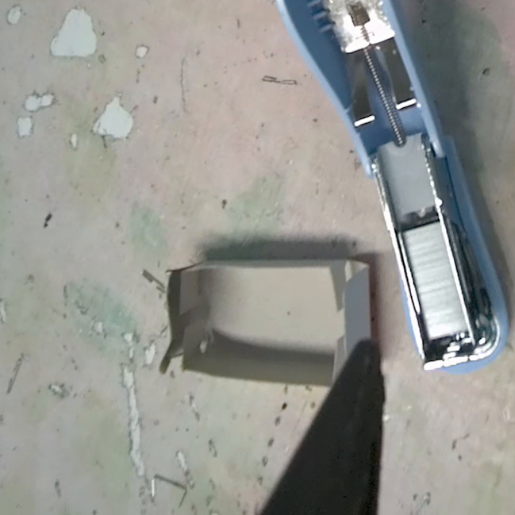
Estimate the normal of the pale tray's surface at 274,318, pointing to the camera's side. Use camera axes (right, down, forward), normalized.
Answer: x=-0.56, y=0.21, z=-0.80
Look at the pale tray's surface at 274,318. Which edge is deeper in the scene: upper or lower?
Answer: lower
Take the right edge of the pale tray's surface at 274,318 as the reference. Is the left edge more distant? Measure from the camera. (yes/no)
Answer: yes
